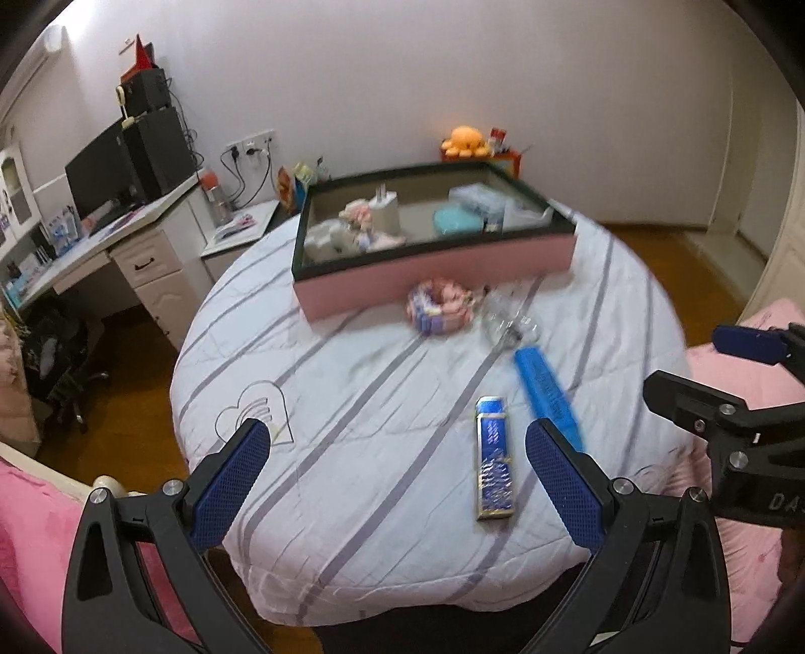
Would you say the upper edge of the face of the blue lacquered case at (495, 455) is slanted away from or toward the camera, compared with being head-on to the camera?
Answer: away
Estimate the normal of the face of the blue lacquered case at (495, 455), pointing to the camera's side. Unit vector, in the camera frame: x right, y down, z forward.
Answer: [-0.07, -0.69, -0.72]
